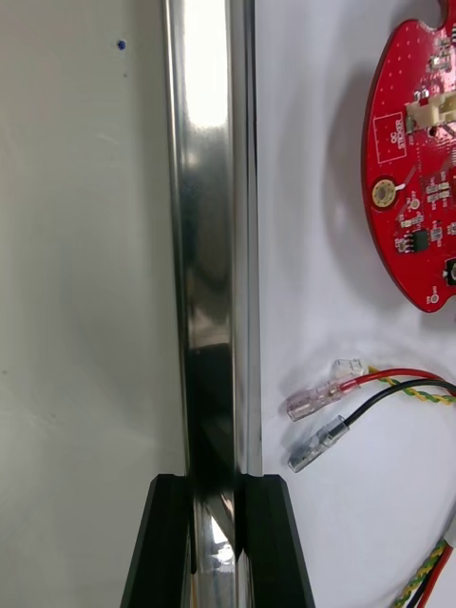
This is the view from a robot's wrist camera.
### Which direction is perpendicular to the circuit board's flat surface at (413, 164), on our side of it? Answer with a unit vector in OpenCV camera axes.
[0.20, 0.24, -0.95]

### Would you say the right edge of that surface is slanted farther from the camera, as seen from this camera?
yes

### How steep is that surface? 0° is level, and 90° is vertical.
7 degrees

